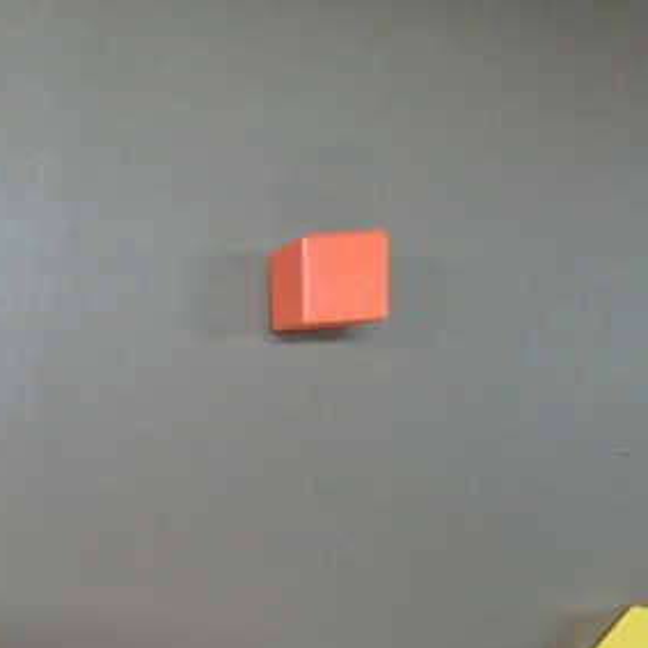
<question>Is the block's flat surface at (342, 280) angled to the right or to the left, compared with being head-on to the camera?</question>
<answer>To the right</answer>
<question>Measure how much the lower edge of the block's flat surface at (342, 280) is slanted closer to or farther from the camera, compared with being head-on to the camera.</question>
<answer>7 degrees closer to the camera</answer>
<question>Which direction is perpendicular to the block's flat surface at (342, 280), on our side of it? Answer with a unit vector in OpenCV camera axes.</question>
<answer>[0.44, -0.06, -0.90]</answer>
